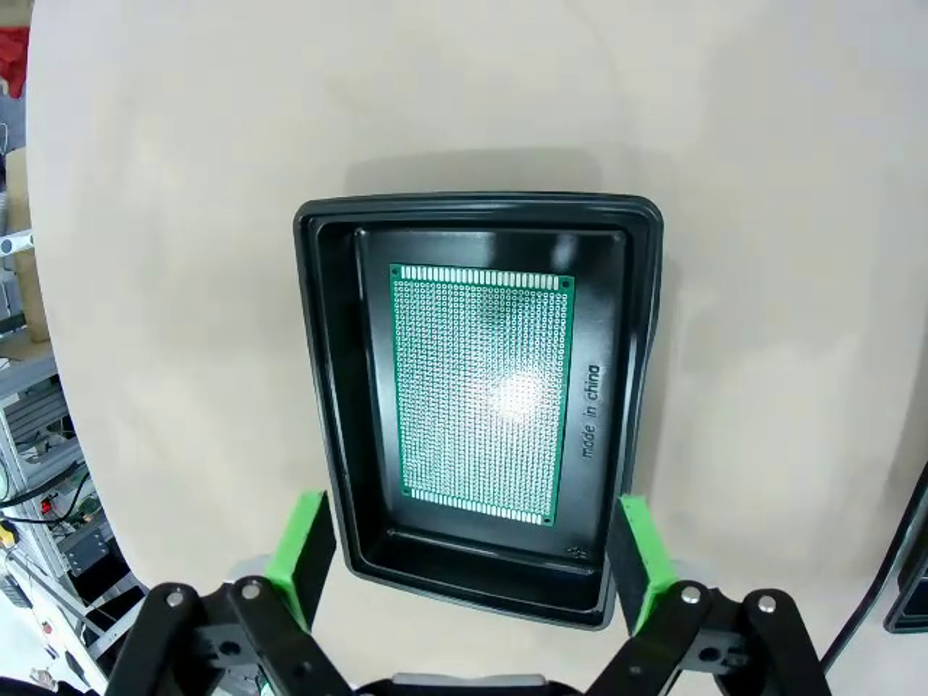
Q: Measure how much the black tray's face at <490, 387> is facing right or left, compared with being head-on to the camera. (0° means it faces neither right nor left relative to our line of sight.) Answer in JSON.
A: {"direction": "left", "degrees": 18}
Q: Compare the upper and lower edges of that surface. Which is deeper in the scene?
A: the lower edge
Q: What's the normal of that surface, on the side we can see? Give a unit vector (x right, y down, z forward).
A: x=-0.33, y=0.32, z=-0.89
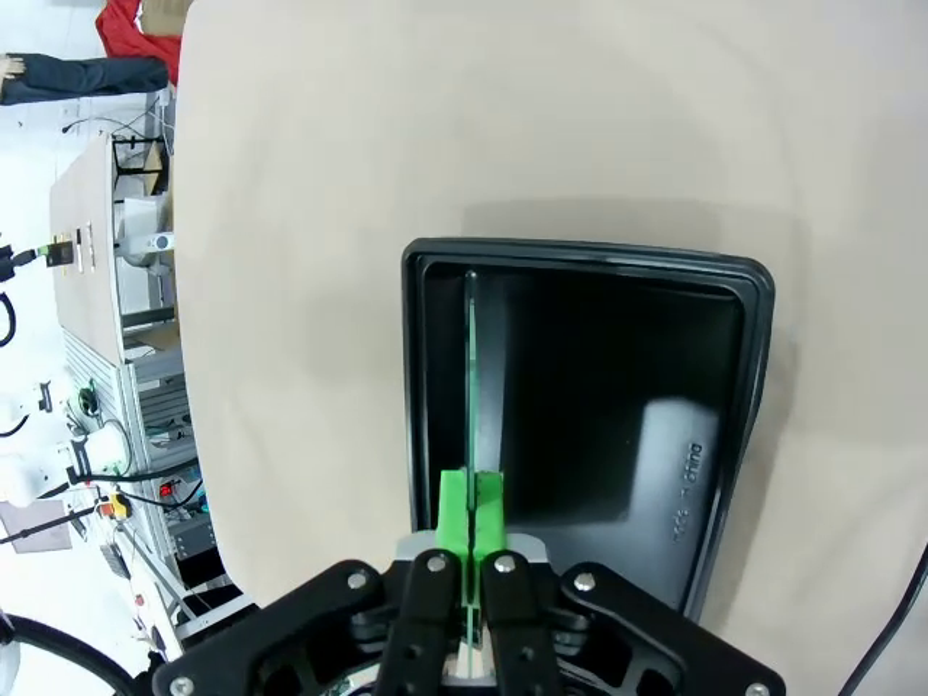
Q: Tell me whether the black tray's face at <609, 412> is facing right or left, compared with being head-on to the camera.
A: left
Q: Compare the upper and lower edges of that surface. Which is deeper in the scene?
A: the lower edge
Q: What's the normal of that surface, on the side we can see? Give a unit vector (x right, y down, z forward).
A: x=-0.60, y=0.19, z=-0.78
